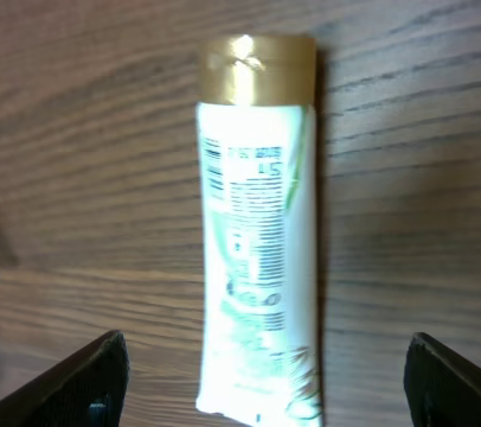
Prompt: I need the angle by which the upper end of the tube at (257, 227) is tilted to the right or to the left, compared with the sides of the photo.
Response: 0 degrees.

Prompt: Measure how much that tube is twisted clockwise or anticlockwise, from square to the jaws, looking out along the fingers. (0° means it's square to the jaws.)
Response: 0 degrees.

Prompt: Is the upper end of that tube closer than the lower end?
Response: Yep.

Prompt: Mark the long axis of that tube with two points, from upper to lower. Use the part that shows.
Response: (258, 35) and (257, 426)

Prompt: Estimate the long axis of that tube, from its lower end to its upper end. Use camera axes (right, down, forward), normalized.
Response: [-0.01, -0.94, -0.35]

